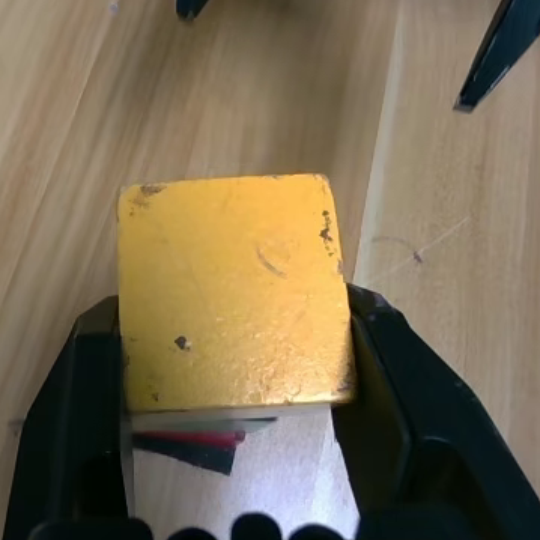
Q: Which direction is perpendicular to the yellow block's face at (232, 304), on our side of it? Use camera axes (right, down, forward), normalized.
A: [0.12, -0.32, -0.94]
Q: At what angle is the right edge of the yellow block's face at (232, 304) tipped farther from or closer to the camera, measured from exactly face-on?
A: 4° farther
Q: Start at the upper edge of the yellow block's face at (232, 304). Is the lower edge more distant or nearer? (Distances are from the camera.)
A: Nearer
